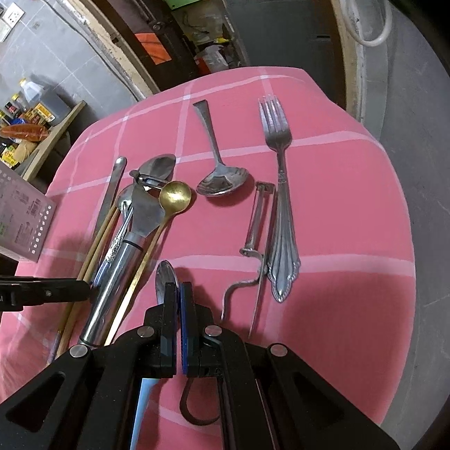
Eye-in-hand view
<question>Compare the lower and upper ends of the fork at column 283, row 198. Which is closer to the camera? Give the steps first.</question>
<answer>Ends: lower column 279, row 302; upper column 269, row 95
Axis, upper to lower (right, down, forward): x=-0.14, y=0.87, z=-0.48
Result: Lower</answer>
